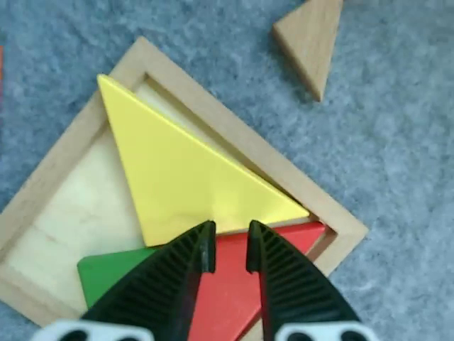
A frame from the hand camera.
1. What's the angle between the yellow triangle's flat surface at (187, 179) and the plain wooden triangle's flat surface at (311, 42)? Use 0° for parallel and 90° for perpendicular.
6 degrees
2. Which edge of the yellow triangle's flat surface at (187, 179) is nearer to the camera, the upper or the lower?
Upper
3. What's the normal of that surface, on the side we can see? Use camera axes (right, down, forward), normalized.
x=0.02, y=0.26, z=-0.96
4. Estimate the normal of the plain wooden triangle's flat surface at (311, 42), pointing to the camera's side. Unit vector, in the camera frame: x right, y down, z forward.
x=0.03, y=0.15, z=-0.99
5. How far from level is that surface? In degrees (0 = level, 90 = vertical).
0 degrees
